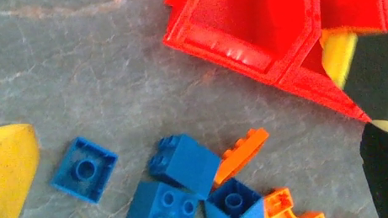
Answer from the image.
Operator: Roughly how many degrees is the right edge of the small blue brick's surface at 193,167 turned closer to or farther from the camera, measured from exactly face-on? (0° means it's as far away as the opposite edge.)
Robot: farther from the camera by 31°
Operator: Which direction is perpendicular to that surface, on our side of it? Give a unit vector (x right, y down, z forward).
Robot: x=0.51, y=-0.17, z=-0.84
